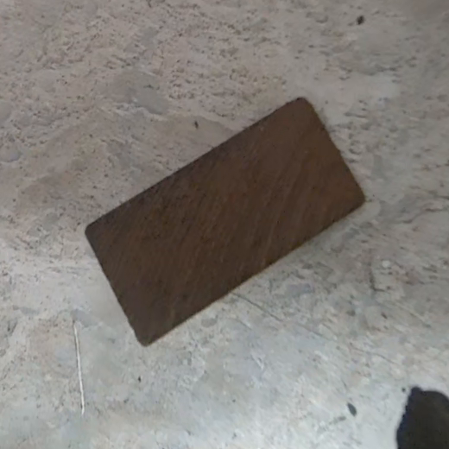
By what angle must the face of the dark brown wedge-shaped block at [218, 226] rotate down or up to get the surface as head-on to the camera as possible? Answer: Turn it 10 degrees up
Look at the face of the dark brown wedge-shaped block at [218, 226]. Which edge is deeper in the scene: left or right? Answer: Left
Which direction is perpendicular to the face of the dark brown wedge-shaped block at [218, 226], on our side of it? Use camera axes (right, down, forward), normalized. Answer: (-0.18, 0.17, -0.97)
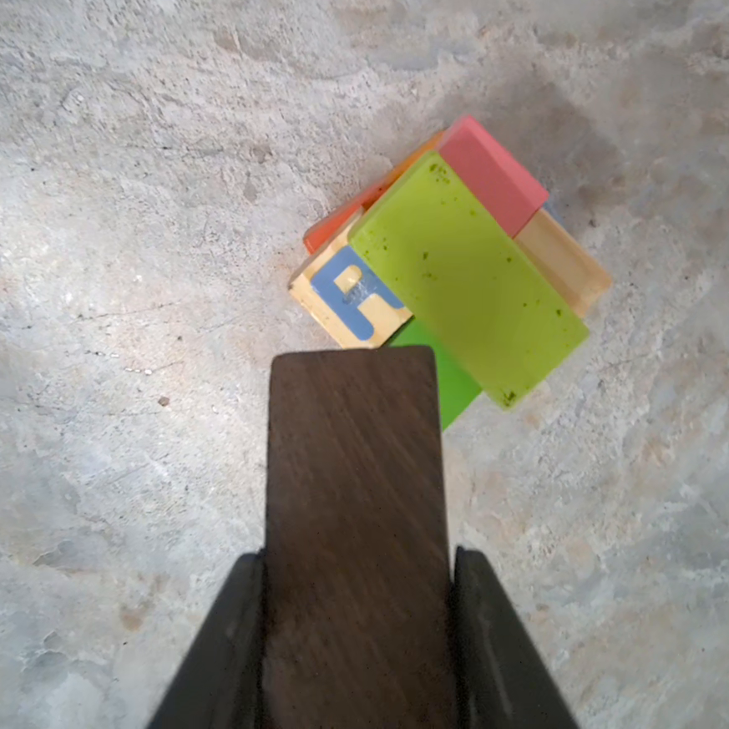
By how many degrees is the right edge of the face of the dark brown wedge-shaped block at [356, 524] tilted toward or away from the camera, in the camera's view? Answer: 1 degree away
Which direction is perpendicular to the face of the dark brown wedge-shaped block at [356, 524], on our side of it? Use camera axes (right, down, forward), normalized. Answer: (0.02, -0.42, -0.91)
